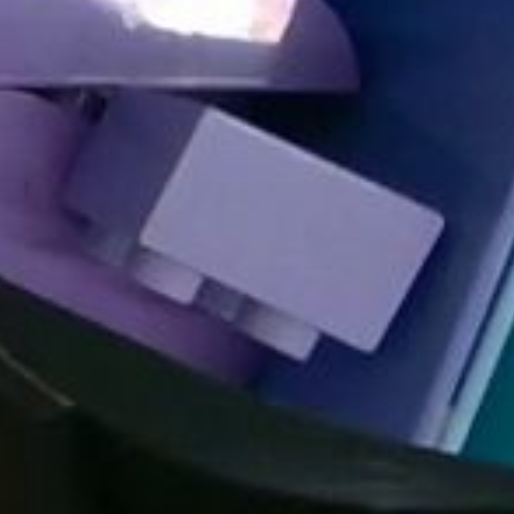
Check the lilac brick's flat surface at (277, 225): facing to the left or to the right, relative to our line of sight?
right
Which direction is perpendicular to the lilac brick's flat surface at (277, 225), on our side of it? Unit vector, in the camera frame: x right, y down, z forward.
x=0.34, y=0.21, z=-0.92
